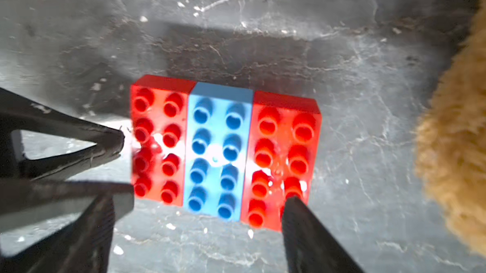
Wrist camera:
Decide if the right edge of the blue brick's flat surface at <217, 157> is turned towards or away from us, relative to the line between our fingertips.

towards

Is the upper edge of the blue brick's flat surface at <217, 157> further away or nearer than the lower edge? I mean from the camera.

nearer

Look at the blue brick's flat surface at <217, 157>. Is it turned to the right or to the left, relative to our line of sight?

left

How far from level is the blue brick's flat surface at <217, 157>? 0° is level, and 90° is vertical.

2 degrees

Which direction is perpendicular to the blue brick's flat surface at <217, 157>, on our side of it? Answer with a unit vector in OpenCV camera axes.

(-0.07, 0.44, -0.89)

